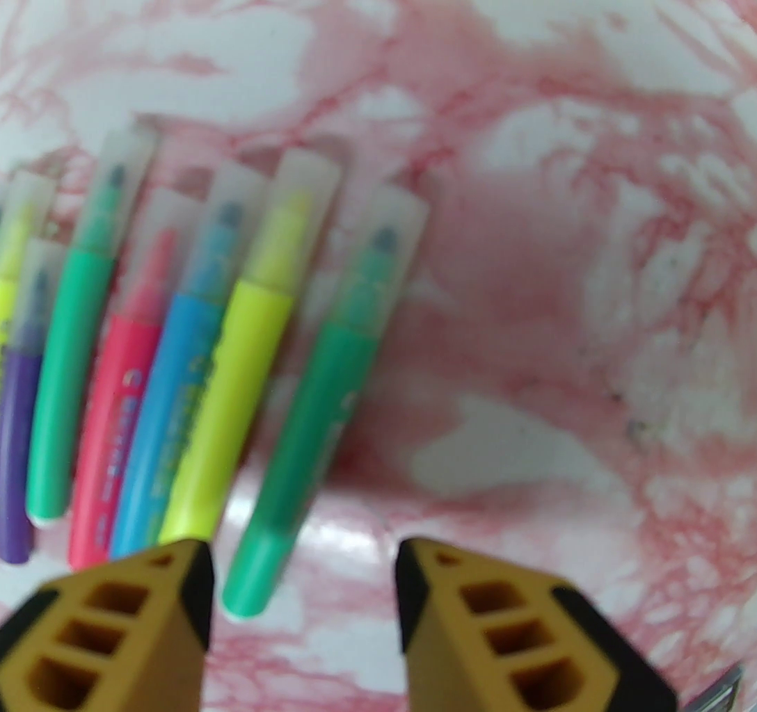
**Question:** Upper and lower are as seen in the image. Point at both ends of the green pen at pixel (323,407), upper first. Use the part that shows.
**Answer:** (405,190) and (235,616)

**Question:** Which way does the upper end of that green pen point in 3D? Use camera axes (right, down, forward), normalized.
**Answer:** x=0.36, y=-0.93, z=-0.02

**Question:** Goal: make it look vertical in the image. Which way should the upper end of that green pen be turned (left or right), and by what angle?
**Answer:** turn it 22 deg left

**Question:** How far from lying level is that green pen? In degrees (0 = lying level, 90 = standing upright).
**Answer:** 6 deg

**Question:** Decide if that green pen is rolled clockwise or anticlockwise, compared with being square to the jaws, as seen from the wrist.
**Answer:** clockwise

